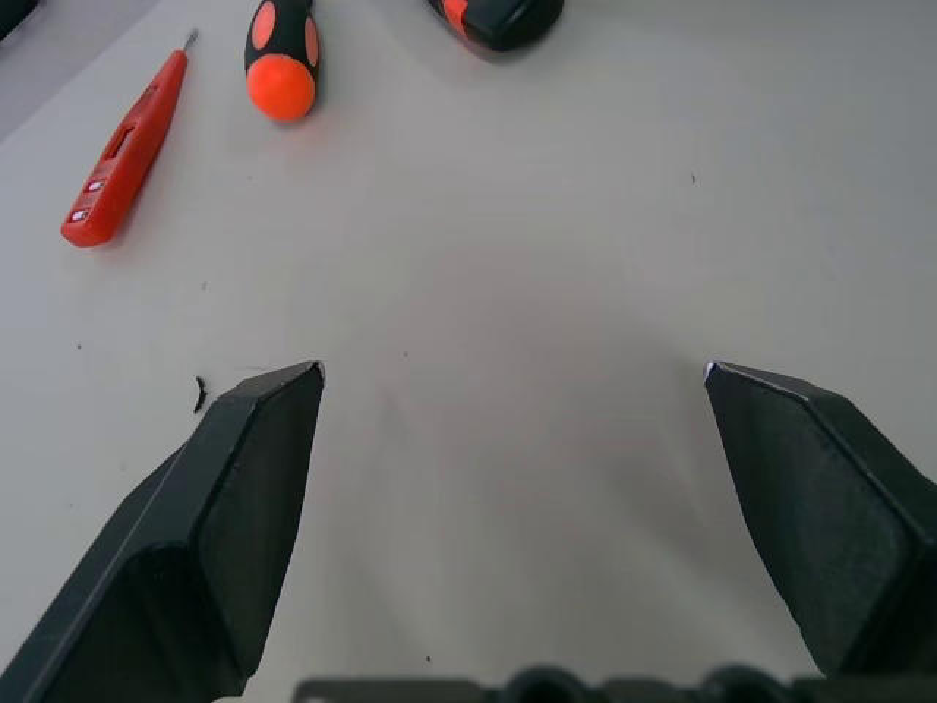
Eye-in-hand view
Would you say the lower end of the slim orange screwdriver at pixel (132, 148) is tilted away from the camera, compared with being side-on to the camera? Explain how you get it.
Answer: Ends: lower (80, 248); upper (186, 48)
Axis, upper to lower (right, down, forward): (-0.11, 0.88, -0.46)
Result: no
